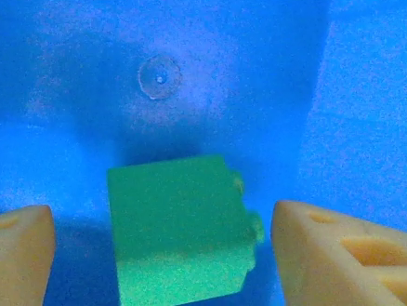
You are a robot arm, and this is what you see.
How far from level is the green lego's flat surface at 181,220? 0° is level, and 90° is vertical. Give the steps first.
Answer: Normal (right, down, forward): [0.12, -0.54, -0.83]
Up: [0.28, 0.22, -0.93]
Result: 46°
